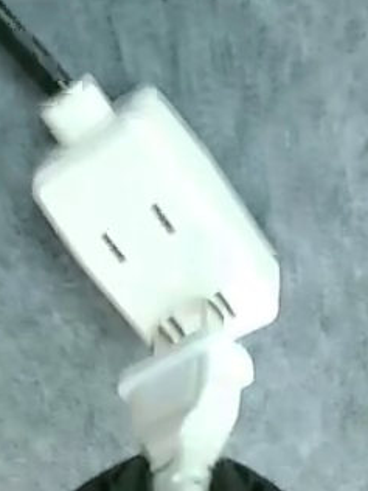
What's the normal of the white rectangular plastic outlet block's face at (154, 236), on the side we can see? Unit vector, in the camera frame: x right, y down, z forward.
x=-0.11, y=0.38, z=-0.92
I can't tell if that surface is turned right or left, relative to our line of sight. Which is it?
left
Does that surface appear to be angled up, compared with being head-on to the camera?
no
